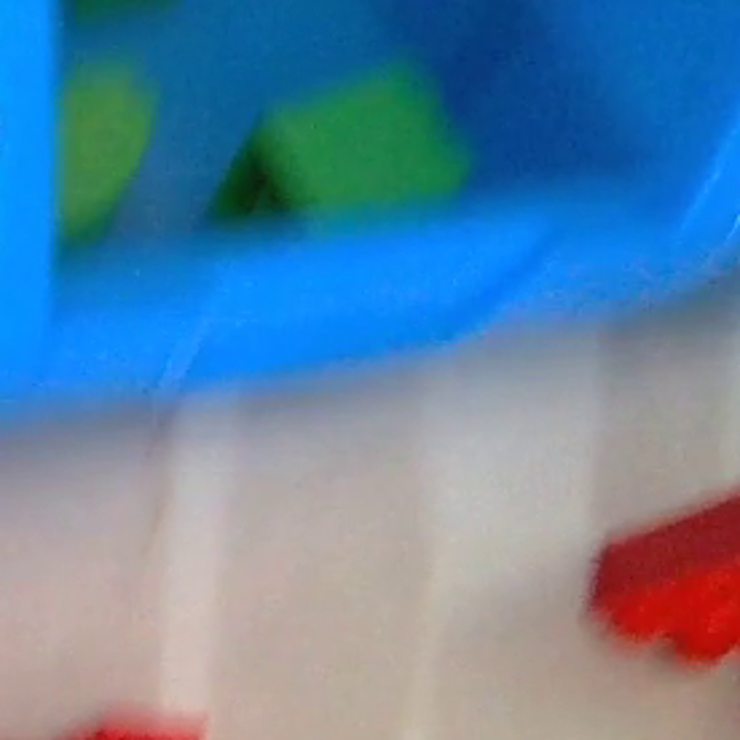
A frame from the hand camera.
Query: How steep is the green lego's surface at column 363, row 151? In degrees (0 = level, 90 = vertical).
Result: 2 degrees
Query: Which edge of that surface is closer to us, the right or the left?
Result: left
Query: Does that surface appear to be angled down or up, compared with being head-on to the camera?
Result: up
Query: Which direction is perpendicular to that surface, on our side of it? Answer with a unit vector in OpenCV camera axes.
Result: (0.45, -0.43, -0.78)
